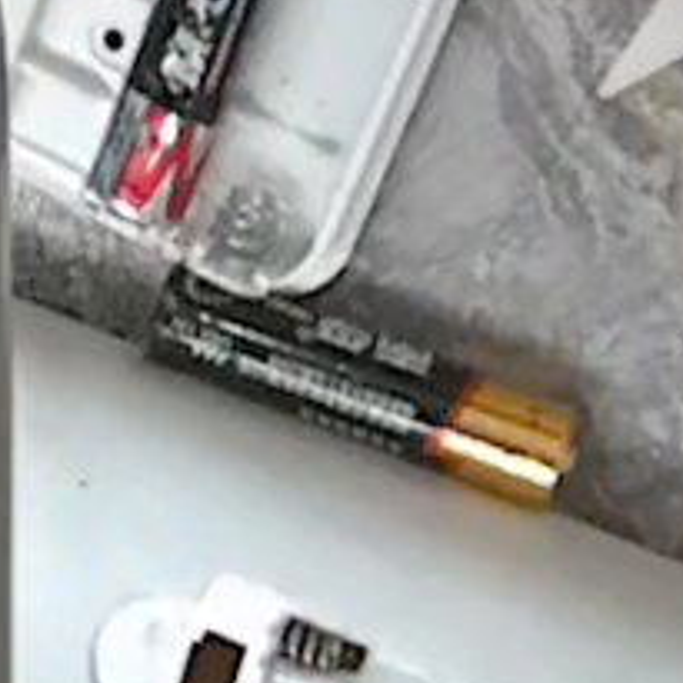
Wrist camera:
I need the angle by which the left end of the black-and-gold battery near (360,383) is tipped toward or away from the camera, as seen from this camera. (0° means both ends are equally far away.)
8° away
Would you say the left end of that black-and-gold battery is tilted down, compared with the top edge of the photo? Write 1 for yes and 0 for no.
0
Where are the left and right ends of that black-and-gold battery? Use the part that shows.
(157,307) and (570,462)
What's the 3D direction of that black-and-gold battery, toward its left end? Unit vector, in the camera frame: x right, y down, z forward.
[-0.93, -0.32, 0.15]
